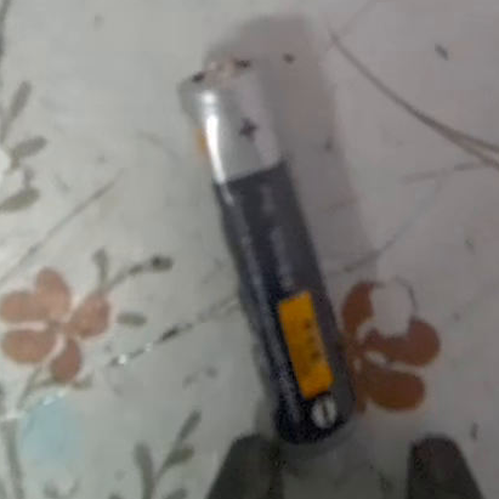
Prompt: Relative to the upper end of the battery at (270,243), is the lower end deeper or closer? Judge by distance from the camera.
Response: deeper

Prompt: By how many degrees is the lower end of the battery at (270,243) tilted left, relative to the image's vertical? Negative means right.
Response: -16

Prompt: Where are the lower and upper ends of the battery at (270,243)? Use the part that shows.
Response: (328,441) and (217,61)

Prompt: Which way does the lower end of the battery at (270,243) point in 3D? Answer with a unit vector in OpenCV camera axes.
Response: x=0.30, y=0.91, z=0.28

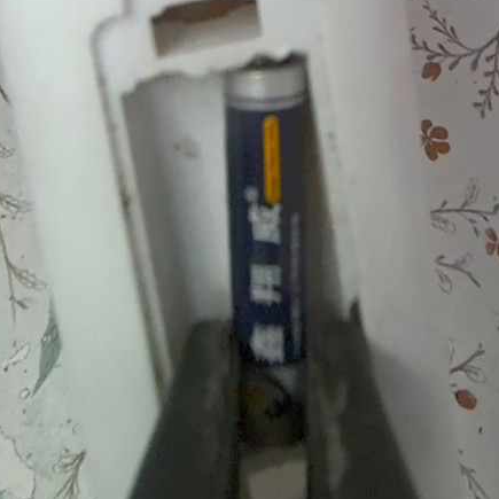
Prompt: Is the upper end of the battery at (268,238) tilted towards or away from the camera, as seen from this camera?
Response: towards the camera

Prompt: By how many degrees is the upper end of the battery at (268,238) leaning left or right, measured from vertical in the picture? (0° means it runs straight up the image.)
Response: 1 degree left

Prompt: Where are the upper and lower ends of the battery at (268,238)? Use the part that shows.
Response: (263,60) and (273,445)

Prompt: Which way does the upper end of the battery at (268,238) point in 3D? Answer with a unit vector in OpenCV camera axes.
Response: x=-0.03, y=-0.88, z=-0.48

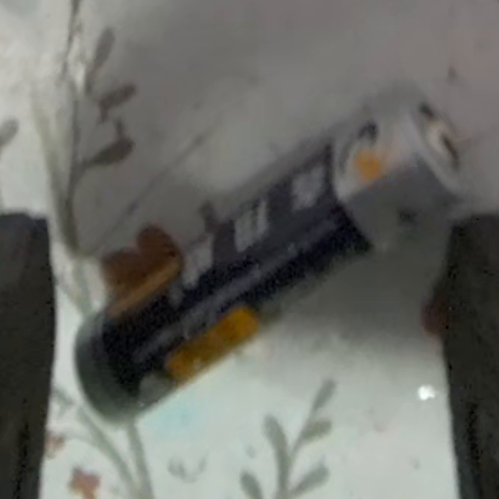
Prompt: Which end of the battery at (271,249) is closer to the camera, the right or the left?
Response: the right end

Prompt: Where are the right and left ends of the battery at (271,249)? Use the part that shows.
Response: (443,121) and (82,388)

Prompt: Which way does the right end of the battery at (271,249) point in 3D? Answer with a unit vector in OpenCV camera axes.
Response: x=0.77, y=-0.48, z=-0.42

